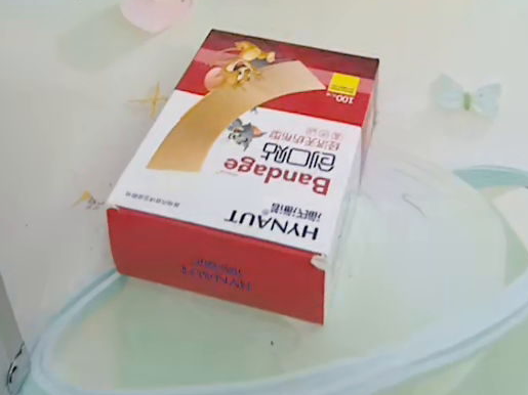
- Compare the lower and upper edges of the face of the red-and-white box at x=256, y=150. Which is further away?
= Upper
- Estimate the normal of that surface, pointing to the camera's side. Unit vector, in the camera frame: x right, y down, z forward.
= (-0.03, -0.67, -0.74)
